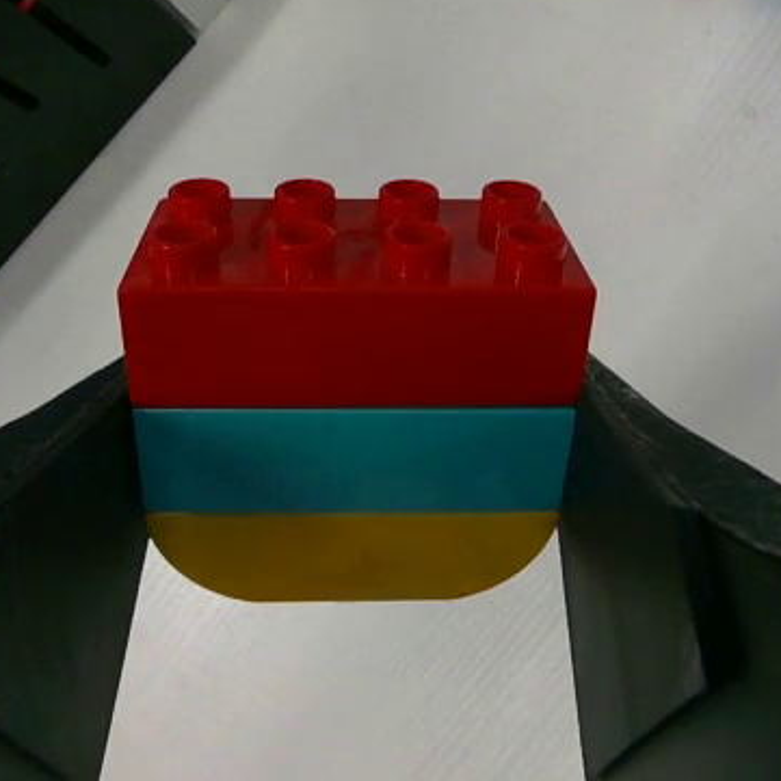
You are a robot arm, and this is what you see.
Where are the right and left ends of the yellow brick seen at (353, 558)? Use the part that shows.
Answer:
(558, 553) and (145, 561)
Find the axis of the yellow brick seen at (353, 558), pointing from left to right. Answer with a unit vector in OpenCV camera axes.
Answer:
x=1.00, y=-0.01, z=0.05
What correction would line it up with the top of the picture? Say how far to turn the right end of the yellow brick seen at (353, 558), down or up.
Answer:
Turn it down by 1°.
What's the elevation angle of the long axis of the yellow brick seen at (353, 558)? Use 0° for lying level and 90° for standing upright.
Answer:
18°.
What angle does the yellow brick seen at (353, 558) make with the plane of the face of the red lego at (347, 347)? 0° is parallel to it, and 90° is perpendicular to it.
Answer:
0°.
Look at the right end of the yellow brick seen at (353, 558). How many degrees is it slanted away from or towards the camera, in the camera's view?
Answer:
0°.
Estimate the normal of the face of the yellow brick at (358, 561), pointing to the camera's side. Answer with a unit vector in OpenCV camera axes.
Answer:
x=0.05, y=0.57, z=-0.82
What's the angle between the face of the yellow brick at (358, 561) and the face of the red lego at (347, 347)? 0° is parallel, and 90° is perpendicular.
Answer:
0°.
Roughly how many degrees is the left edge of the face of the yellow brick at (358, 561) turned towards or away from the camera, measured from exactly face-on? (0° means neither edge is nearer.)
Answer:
Towards the camera by 2°.
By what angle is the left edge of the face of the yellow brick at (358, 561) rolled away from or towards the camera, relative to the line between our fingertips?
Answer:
Towards the camera by 3°.
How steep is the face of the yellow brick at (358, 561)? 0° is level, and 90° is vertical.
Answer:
42°.
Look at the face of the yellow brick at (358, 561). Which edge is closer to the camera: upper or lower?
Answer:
The upper edge.
